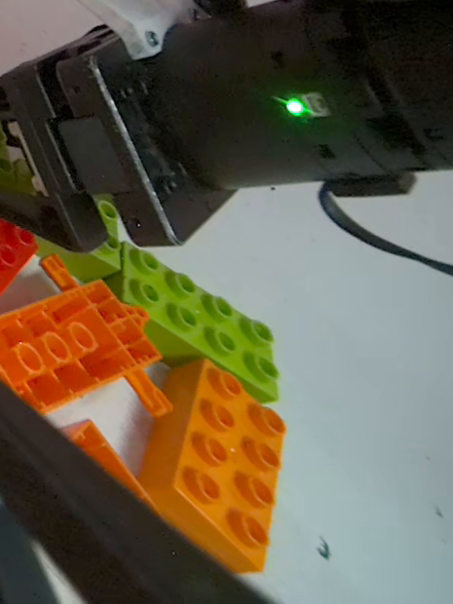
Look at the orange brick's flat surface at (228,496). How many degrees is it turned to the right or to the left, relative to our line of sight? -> 47° to the right.
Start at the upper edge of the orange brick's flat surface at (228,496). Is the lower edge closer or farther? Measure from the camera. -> Closer.
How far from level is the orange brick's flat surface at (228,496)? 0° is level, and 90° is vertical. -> 4°.
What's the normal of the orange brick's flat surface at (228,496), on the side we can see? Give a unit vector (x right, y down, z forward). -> [0.68, -0.45, -0.57]
